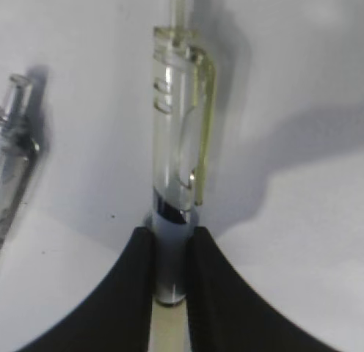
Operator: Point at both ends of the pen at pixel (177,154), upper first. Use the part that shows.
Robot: (188,0) and (168,305)
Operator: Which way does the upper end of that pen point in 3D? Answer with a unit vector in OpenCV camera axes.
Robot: x=0.07, y=-0.93, z=-0.35
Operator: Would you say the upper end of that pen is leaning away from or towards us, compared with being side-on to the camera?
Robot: Towards
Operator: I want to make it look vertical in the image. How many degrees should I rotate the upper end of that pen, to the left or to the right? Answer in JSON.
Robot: {"turn": "left", "degrees": 4}
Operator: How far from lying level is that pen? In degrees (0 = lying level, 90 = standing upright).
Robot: 6 deg
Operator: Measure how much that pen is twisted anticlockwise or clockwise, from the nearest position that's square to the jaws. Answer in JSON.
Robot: {"direction": "clockwise", "degrees": 3}
